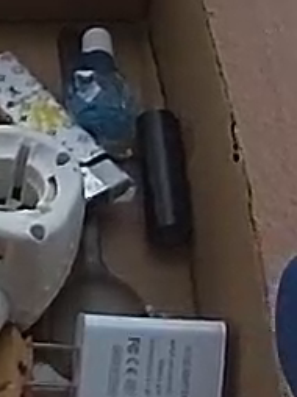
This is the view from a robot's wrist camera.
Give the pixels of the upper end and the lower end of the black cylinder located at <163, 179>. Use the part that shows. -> <152, 106> and <174, 252>
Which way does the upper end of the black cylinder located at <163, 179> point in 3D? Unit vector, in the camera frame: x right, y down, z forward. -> (-0.13, -0.90, 0.42)
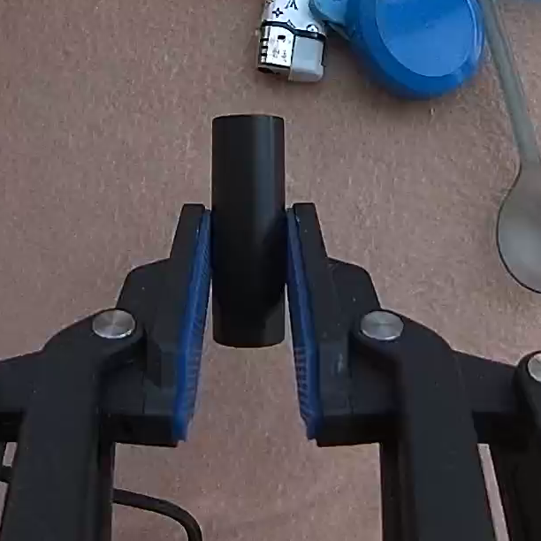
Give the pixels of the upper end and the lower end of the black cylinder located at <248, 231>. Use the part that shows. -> <248, 115> and <248, 347>
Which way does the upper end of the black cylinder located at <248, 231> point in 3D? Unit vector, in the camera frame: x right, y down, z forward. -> (0.00, -0.99, -0.11)
